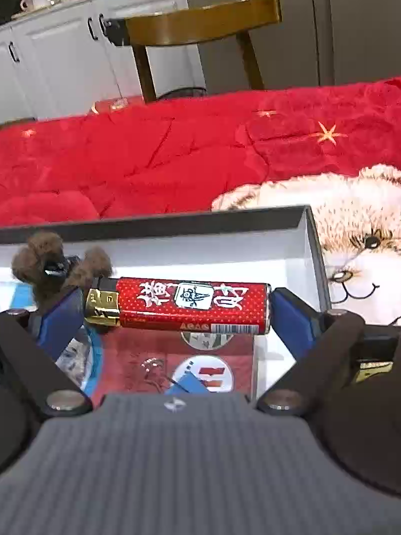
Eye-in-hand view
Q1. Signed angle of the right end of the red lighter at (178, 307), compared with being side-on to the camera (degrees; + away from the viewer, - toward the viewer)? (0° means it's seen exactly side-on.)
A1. -3

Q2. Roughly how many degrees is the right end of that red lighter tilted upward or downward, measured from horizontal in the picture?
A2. 6° down

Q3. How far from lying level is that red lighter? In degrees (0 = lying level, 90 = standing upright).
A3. 14°

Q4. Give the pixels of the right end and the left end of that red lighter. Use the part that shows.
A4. (270, 313) and (86, 295)

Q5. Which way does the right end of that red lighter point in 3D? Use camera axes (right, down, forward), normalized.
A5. [1.00, 0.09, 0.00]

